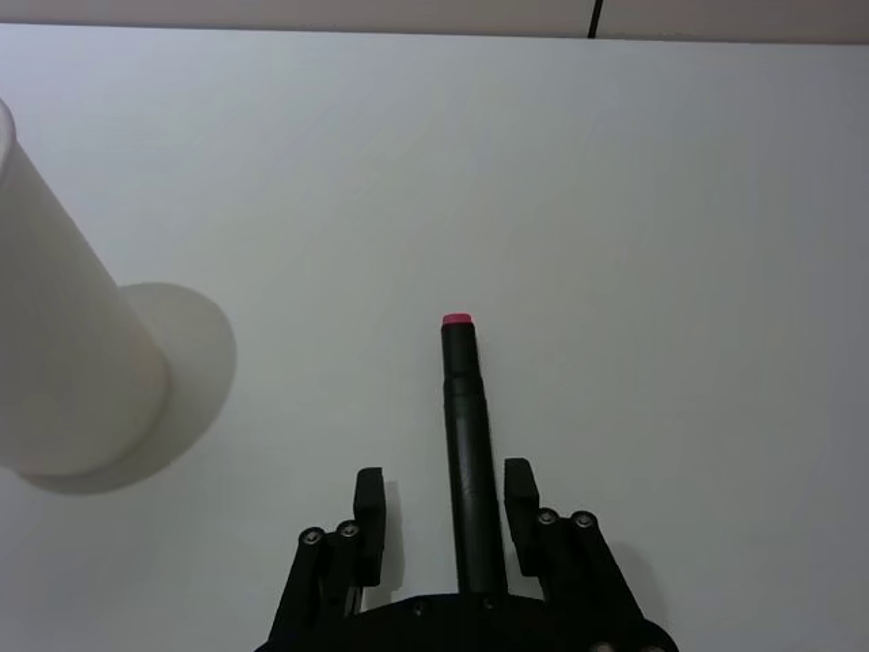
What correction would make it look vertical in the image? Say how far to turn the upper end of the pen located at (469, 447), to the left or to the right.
Turn it right by 5°

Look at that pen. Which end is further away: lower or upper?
Upper

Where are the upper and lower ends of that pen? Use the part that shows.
(456, 313) and (483, 595)

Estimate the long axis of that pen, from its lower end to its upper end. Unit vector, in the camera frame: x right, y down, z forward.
x=-0.06, y=-0.86, z=0.51

